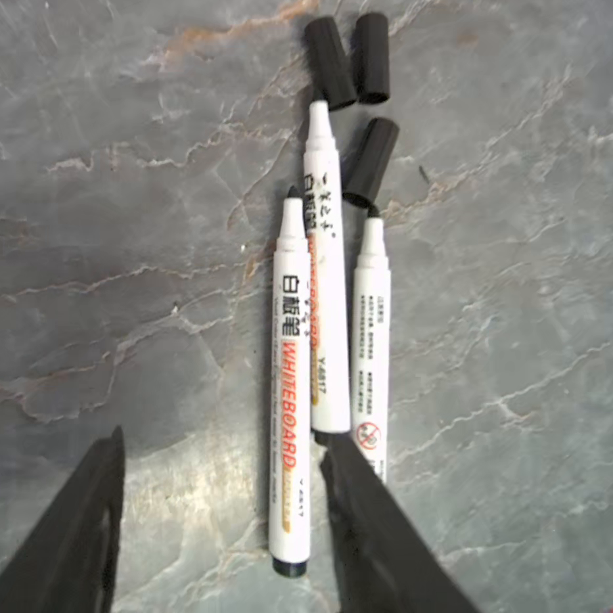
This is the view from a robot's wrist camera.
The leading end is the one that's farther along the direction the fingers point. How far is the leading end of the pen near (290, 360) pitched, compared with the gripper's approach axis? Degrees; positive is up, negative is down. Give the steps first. Ends: upper (291, 186); lower (288, 577)
Axis, lower to upper (right, down, forward): [0.02, -1.00, -0.04]
Fingers: [-0.18, -0.61, 0.77]
Result: 55
